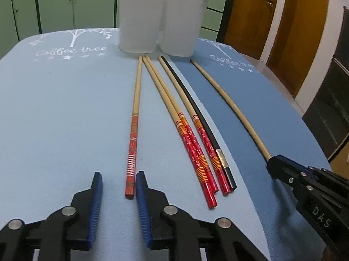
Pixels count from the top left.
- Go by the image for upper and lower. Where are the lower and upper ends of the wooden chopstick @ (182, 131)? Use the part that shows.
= (213, 207) and (142, 57)
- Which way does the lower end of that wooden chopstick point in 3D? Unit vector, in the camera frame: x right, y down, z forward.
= [0.33, 0.73, -0.60]
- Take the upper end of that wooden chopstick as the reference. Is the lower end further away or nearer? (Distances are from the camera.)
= nearer
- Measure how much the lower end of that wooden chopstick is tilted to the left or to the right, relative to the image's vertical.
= 25° right
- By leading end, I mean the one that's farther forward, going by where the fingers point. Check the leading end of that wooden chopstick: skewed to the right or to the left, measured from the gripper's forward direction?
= left
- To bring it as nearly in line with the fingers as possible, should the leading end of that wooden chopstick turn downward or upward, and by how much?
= turn it 32° down
